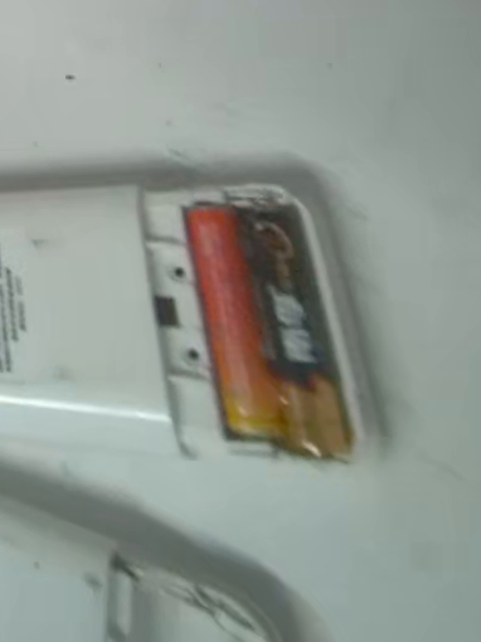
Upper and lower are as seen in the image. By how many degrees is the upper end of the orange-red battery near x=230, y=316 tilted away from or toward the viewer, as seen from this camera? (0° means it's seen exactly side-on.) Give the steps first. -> Ends: upper x=211, y=205; lower x=252, y=438
Axis, lower to upper (right, down, forward): x=-0.06, y=-0.99, z=0.08
Result: Away from the viewer by 5 deg.
